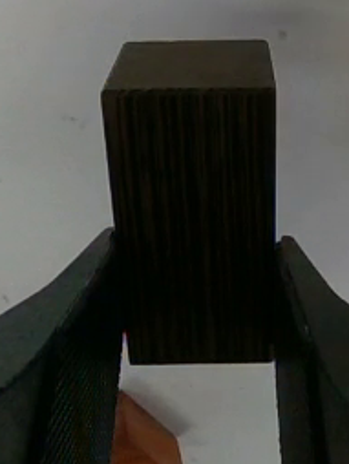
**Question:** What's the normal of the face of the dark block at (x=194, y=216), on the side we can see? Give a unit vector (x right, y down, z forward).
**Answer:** [0.00, 0.49, -0.87]

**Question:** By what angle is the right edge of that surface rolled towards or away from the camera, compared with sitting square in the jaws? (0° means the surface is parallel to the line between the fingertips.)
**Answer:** Away by 5 deg

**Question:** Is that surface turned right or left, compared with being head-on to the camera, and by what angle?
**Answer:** Right by 2 deg

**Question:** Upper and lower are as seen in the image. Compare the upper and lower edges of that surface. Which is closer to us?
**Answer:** Upper

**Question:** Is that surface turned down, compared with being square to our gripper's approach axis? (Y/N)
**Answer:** N

